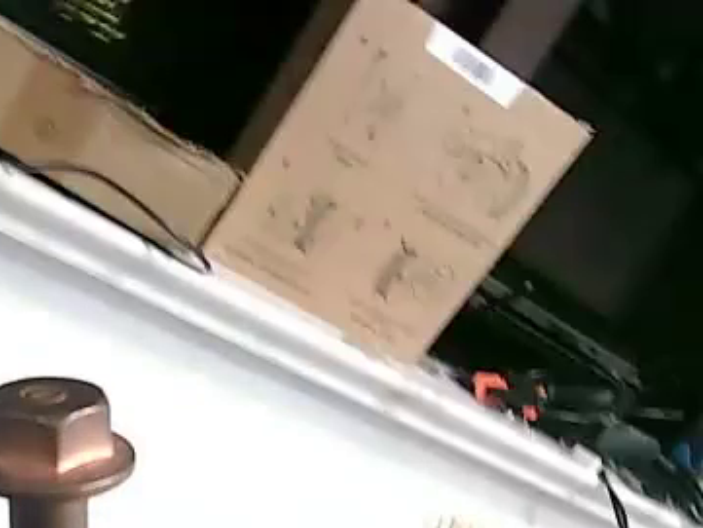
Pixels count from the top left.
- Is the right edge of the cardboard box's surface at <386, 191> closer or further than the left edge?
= further
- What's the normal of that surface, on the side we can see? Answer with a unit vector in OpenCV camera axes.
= x=0.37, y=0.27, z=-0.89
